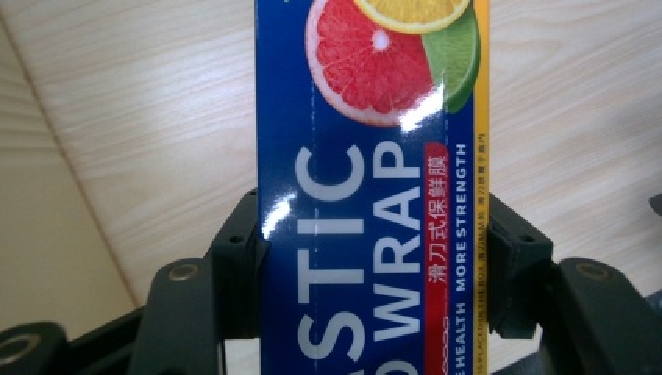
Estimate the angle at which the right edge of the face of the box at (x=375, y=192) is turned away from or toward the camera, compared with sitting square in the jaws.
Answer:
away by 2°
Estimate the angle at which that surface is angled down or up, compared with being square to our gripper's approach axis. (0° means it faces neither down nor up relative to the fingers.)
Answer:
up by 16°
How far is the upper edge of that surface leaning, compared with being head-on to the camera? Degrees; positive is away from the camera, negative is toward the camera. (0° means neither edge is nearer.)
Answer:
-2
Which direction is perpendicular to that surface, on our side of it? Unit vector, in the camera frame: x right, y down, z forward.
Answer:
(0.03, 0.03, -1.00)
